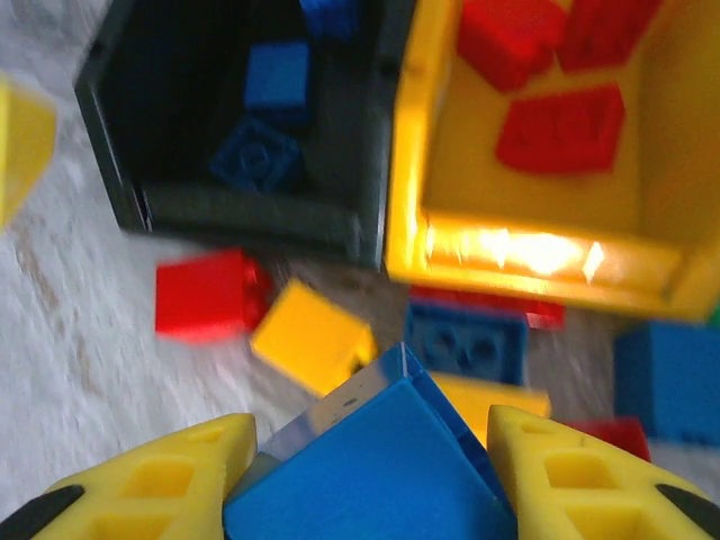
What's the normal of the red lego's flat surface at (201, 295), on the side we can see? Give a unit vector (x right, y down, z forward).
x=-0.11, y=-0.30, z=-0.95
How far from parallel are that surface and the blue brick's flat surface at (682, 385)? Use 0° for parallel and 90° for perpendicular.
1 degree
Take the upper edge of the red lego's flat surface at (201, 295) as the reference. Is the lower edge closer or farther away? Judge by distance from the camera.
Closer
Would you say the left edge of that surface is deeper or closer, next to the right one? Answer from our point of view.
Deeper
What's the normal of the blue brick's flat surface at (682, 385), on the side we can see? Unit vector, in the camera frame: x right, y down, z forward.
x=-0.12, y=-0.28, z=-0.95
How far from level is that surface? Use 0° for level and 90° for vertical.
1 degree
